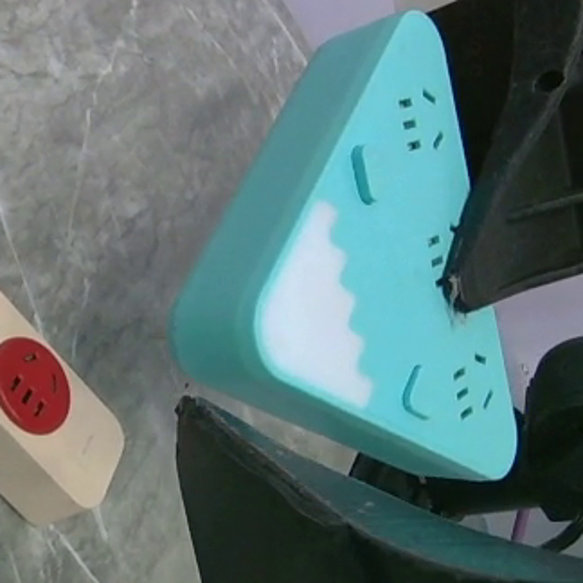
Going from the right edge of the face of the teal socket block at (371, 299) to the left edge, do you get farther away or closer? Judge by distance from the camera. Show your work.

Normal (right, down, forward): (0.79, -0.07, -0.61)
Result: closer

